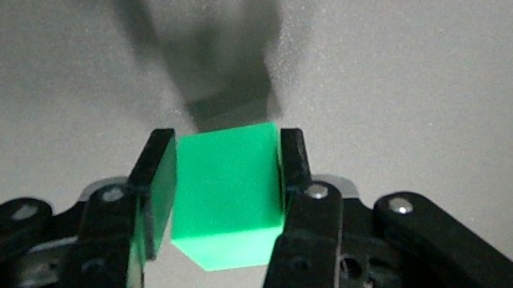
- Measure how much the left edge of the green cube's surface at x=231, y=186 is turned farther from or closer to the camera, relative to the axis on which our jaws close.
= farther by 8 degrees
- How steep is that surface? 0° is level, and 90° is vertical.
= 79 degrees
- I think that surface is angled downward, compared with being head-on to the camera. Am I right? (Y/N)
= N
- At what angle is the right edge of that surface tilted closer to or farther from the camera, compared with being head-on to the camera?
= closer by 12 degrees
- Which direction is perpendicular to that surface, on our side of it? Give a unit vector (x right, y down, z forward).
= x=-0.16, y=-0.41, z=-0.90
